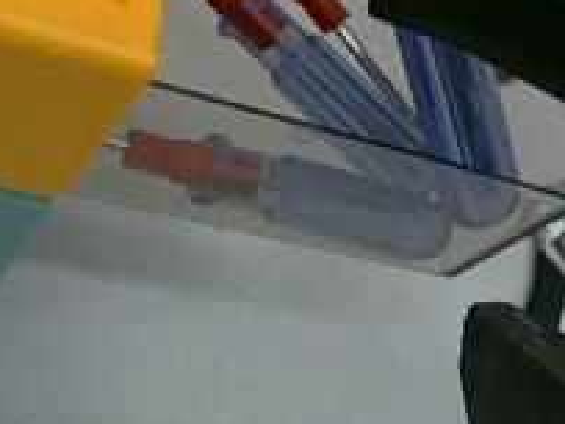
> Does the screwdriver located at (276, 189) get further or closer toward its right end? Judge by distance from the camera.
further
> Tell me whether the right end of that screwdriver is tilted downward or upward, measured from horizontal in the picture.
downward
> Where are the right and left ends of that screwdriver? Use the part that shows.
(450, 238) and (107, 140)
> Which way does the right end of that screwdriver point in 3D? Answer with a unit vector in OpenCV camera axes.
[0.90, 0.25, 0.36]
